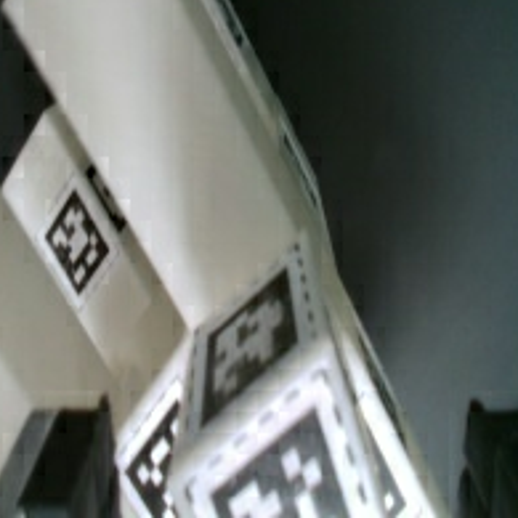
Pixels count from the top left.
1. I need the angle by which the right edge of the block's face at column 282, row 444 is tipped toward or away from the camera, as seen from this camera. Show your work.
Normal (right, down, forward): (0.01, 0.33, -0.94)
Result: 4° away from the camera
